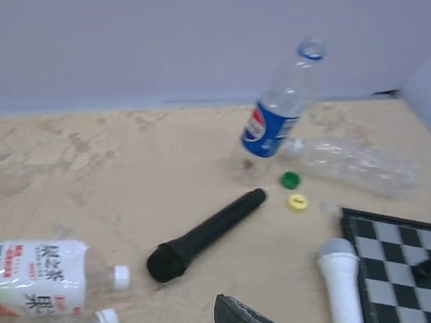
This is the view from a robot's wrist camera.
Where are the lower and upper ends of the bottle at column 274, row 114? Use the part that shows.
column 236, row 178 and column 319, row 40
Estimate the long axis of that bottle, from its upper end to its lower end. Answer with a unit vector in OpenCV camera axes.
(-0.34, 0.70, 0.63)
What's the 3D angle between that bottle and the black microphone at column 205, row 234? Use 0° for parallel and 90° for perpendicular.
88 degrees
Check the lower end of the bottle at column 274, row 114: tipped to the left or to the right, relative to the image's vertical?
left
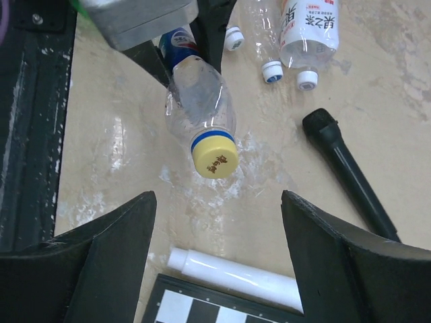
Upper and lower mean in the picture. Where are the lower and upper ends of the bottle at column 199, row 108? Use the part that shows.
column 221, row 178 and column 175, row 29
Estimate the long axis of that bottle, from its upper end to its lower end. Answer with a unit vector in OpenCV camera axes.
(0.26, 0.83, -0.49)
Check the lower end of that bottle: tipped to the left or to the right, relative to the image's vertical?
right
